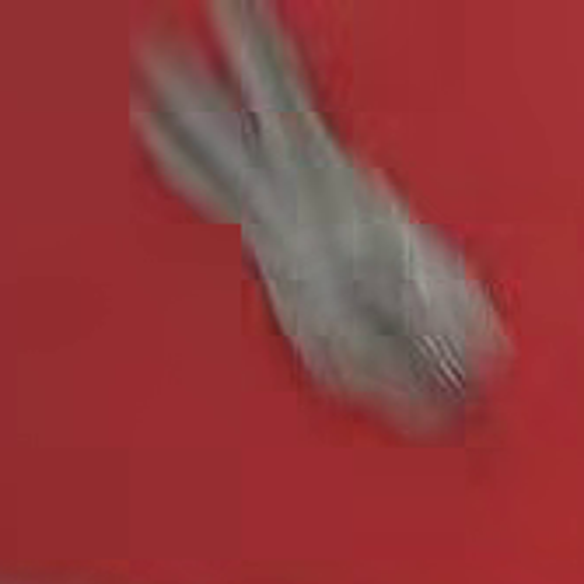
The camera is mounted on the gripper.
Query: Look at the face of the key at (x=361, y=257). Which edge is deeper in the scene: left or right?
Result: left
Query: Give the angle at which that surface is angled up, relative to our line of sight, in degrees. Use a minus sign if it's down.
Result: 15
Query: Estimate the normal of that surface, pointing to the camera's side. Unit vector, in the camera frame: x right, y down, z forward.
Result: (-0.28, -0.22, -0.93)
